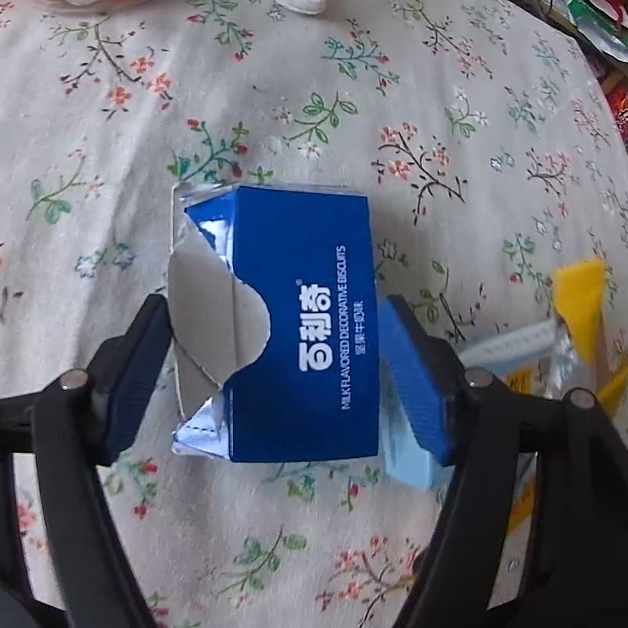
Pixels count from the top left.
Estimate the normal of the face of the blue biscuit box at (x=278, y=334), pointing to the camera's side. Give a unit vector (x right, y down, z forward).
x=0.26, y=-0.10, z=-0.96
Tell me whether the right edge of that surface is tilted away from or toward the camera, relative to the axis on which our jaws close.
Away.
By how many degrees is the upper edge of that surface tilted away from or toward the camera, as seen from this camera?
3° away.
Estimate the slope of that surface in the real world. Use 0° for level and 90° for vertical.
4°.
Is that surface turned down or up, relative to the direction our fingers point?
Up.
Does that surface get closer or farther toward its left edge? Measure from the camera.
Closer.
